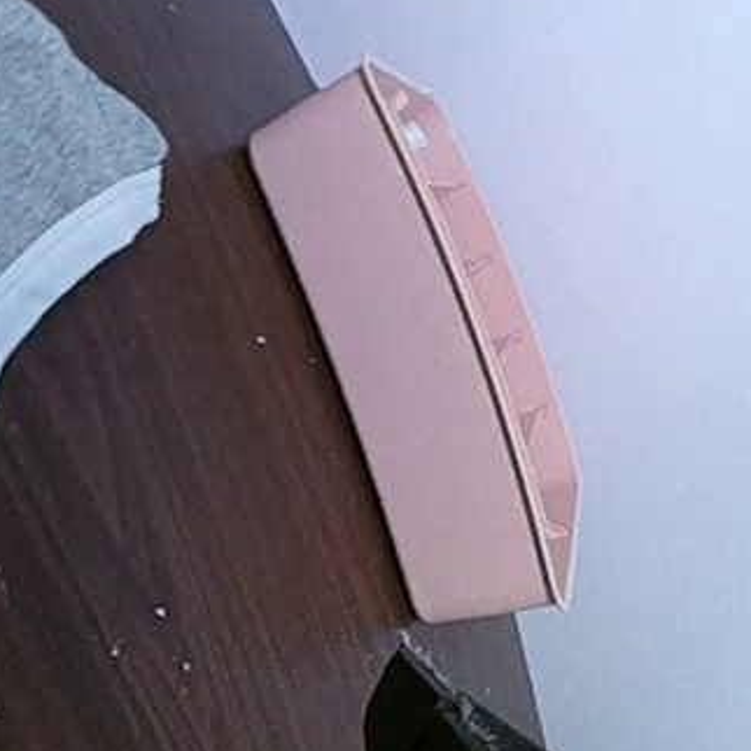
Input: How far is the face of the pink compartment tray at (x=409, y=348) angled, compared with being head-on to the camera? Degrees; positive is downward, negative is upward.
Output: 12
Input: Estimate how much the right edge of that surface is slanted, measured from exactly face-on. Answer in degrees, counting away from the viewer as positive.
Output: -18
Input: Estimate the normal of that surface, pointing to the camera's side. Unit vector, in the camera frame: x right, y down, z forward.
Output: x=-0.35, y=0.22, z=-0.91
